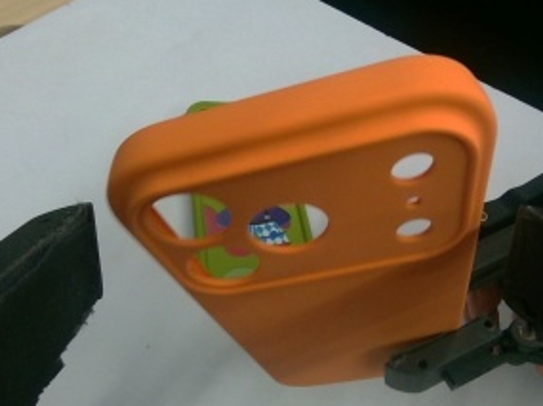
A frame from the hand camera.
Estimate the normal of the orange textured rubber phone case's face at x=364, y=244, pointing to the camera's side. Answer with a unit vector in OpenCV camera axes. (0.04, 0.74, -0.67)
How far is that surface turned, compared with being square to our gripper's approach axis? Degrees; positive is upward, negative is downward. -29
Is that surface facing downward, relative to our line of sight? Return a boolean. True
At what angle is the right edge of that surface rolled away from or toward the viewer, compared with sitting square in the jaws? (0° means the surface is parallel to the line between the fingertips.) Away by 2 deg
